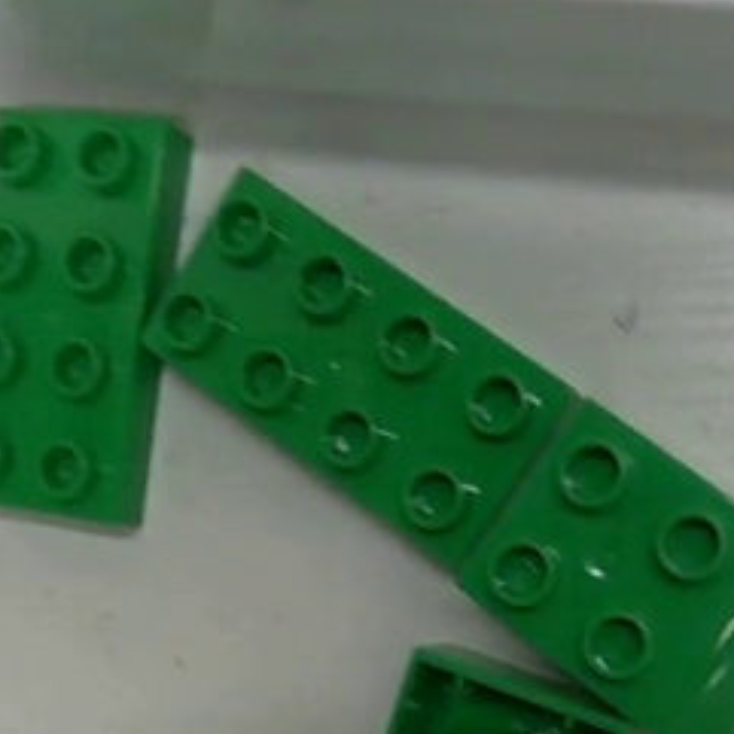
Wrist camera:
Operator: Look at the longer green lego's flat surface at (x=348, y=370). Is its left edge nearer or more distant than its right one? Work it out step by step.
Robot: Normal (right, down, forward): x=-0.37, y=-0.17, z=-0.91
Result: More distant
